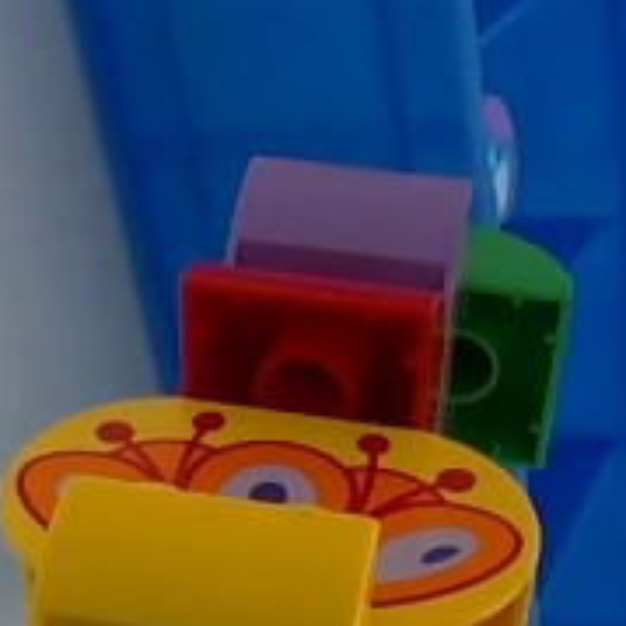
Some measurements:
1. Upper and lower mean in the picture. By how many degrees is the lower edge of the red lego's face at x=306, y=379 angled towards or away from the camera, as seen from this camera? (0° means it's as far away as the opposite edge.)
away by 31 degrees
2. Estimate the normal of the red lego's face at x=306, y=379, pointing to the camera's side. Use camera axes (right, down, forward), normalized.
(-0.09, 0.48, -0.87)
